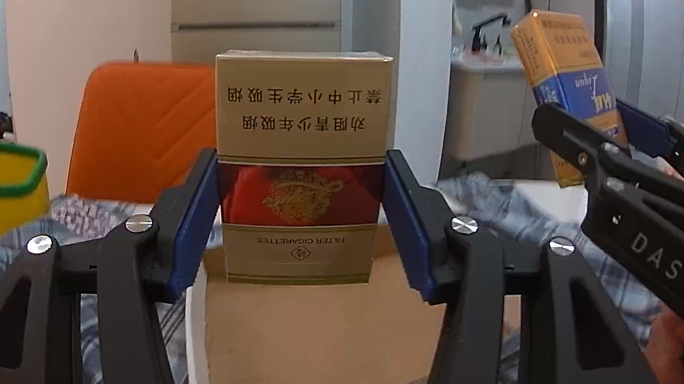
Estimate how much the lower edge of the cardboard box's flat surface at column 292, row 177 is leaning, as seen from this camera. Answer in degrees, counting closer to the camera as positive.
-18

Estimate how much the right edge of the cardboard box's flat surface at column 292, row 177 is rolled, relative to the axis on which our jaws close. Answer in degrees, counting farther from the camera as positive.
-1

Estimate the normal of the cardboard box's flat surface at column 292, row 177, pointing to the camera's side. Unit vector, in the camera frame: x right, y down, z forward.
[0.12, 0.35, -0.93]

